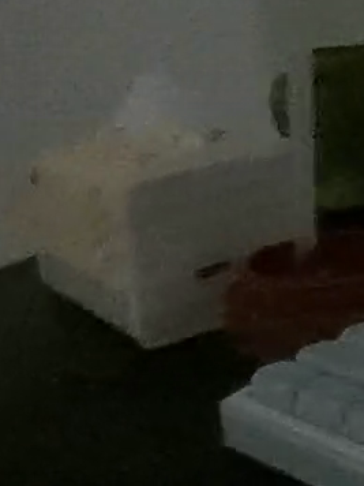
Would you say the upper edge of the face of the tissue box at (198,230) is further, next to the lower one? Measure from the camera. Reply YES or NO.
NO

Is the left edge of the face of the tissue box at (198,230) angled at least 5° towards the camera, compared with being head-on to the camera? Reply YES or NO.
YES

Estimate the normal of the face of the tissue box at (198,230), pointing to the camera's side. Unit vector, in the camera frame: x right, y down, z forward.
[0.37, 0.17, -0.91]

